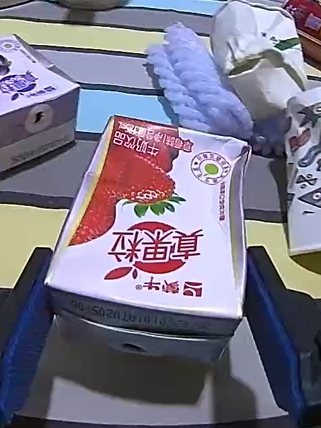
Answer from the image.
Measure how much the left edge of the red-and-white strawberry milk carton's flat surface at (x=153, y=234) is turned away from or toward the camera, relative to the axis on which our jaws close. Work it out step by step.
Normal (right, down, forward): [0.12, -0.65, -0.75]
Line between the fingertips: [1.00, 0.00, 0.04]
Result: toward the camera by 5 degrees
